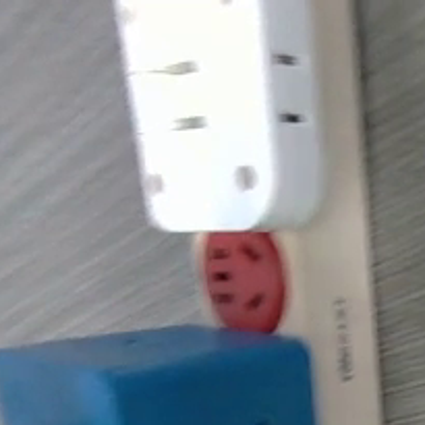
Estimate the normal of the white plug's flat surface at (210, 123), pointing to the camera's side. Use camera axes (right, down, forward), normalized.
(-0.81, 0.04, -0.59)
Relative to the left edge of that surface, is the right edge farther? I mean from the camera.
No.
